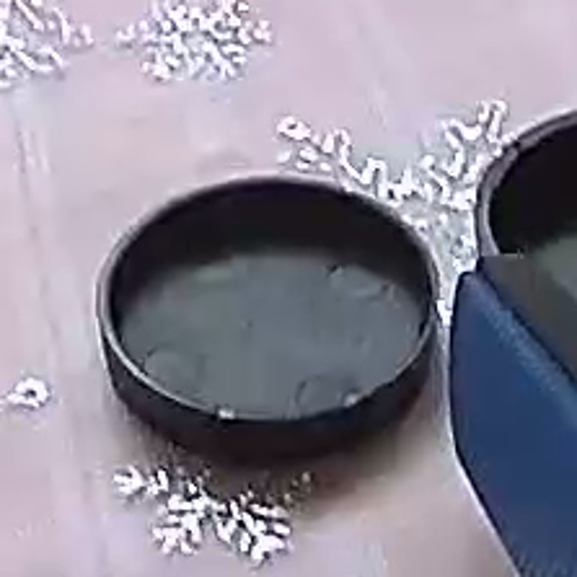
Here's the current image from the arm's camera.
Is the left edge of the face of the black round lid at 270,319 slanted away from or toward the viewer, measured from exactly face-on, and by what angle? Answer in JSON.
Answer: {"direction": "away", "degrees": 2}
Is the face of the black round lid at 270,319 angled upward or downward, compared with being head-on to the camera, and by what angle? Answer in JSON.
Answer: {"direction": "up", "degrees": 41}
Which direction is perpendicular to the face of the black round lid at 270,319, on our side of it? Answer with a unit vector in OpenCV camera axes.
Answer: (-0.02, -0.67, -0.74)
